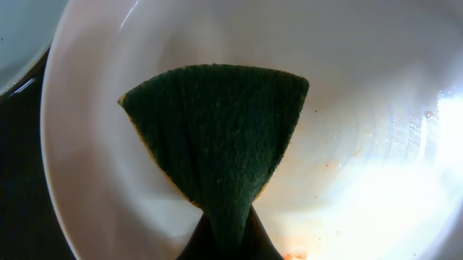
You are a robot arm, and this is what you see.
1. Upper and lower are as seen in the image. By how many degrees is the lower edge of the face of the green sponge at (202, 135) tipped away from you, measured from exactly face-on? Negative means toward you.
3
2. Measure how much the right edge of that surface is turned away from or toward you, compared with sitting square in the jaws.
0°
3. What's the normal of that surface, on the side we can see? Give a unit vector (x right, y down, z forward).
[-0.01, 0.04, -1.00]
